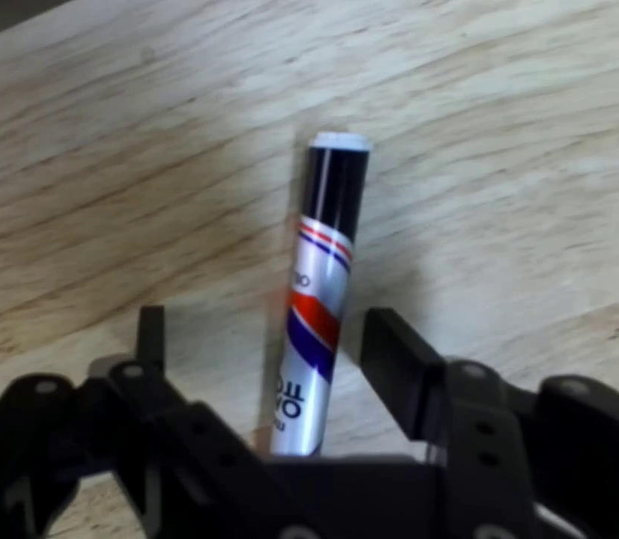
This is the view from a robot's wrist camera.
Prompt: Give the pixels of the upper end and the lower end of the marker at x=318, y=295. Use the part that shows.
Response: x=339, y=132 and x=296, y=458

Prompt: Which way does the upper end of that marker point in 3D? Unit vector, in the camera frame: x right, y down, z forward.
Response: x=0.12, y=-0.97, z=-0.19

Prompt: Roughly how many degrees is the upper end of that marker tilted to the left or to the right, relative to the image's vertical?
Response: To the right by 7°.

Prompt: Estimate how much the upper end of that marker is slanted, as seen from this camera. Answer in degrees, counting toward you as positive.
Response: 15

